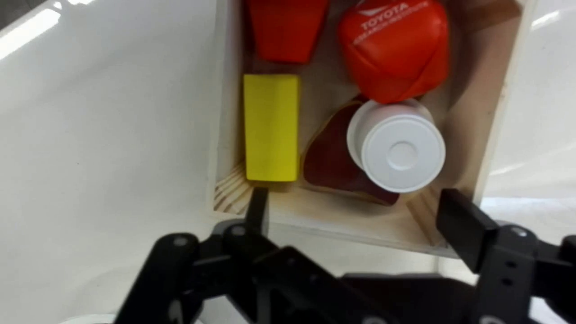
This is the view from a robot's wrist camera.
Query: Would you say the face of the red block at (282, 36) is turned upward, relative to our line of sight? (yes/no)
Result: No
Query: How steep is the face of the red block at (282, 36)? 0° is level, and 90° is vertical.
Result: 22°
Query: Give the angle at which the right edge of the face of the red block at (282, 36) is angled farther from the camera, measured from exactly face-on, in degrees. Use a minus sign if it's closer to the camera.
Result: -2
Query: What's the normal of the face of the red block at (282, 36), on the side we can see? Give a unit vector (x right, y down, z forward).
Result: [-0.01, 0.56, -0.83]
